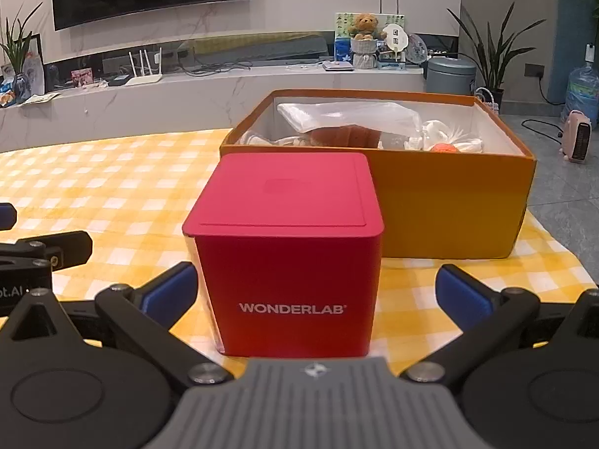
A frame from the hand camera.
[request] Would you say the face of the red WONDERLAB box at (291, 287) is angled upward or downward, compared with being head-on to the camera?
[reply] Down
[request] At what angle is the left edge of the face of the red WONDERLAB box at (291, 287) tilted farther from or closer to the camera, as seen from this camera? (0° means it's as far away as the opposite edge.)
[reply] Farther by 3°
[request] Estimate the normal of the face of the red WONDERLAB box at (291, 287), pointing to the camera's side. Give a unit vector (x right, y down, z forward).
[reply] [-0.03, 0.55, -0.84]
